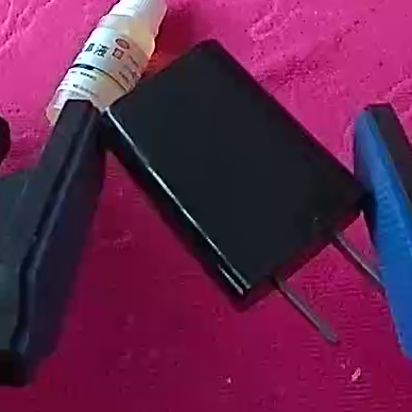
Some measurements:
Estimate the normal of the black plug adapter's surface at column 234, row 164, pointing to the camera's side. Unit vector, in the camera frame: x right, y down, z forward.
x=-0.05, y=-0.25, z=-0.97

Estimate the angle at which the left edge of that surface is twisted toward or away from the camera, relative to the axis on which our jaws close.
Away from the camera by 1 degree

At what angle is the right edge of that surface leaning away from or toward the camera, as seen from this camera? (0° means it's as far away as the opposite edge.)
Toward the camera by 1 degree

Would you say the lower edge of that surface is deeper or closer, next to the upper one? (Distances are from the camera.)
Closer

